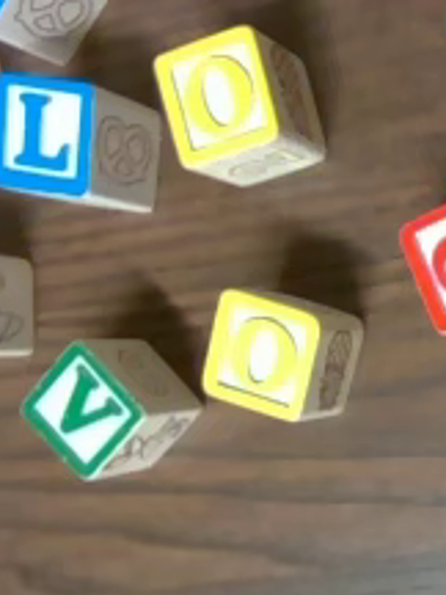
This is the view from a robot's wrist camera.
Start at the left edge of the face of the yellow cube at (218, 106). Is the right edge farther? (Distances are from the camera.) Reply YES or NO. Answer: NO
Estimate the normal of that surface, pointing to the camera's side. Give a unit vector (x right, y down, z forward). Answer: (-0.52, -0.02, -0.86)
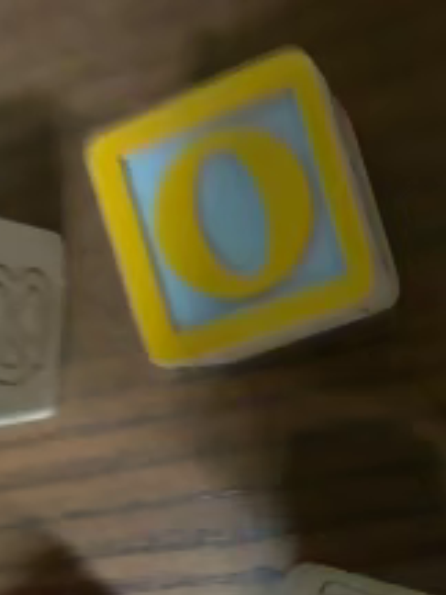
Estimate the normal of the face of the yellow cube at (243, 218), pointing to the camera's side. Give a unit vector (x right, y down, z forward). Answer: (-0.29, -0.06, -0.95)
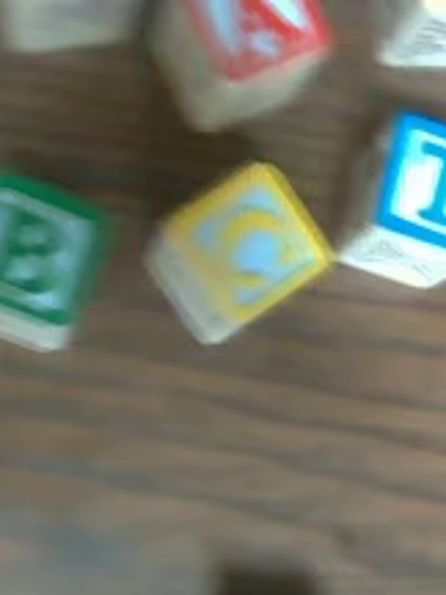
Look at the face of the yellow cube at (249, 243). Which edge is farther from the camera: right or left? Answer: right
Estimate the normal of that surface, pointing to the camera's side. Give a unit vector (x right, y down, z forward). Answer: (0.22, -0.21, -0.95)
